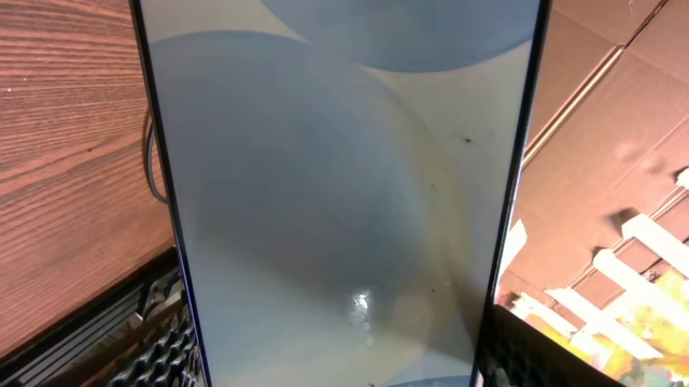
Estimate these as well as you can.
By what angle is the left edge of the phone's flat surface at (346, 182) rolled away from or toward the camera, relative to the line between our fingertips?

0°

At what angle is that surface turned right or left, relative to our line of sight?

0°

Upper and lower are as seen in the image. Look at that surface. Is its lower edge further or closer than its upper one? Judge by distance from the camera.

further

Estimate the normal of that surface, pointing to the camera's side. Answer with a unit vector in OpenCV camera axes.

x=0.00, y=0.34, z=-0.94

